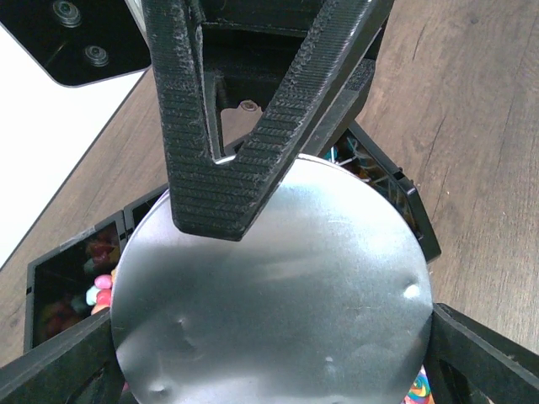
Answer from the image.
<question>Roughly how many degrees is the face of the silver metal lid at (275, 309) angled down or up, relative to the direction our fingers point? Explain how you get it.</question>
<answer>Normal (right, down, forward): x=0.01, y=0.13, z=-0.99
Fingers: x=0.01, y=-0.41, z=0.91
Result: 17° up</answer>
